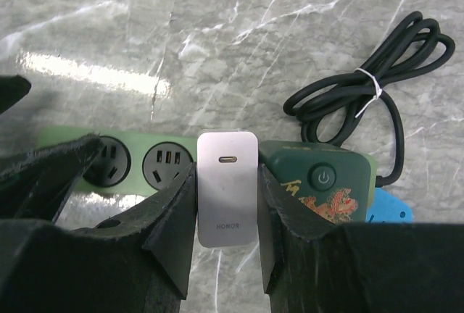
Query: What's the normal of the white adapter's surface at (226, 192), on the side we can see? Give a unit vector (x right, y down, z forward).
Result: [0.06, 0.12, -0.99]
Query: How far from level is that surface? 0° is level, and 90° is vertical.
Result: 5 deg
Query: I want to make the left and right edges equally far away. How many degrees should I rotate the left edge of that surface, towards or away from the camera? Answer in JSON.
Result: {"turn": "away", "degrees": 2}
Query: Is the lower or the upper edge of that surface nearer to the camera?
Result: upper
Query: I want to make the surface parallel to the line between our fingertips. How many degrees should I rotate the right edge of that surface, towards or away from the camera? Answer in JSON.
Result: {"turn": "towards", "degrees": 5}
